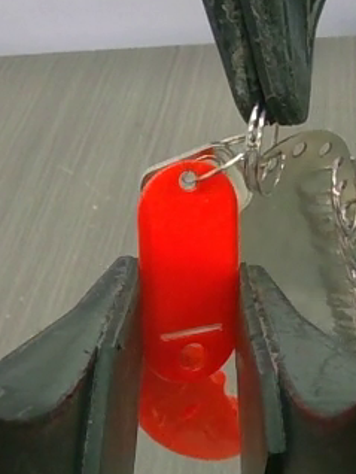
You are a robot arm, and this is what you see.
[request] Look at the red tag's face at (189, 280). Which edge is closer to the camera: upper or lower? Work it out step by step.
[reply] Normal (right, down, forward): (0.11, 0.34, -0.94)
Result: Upper
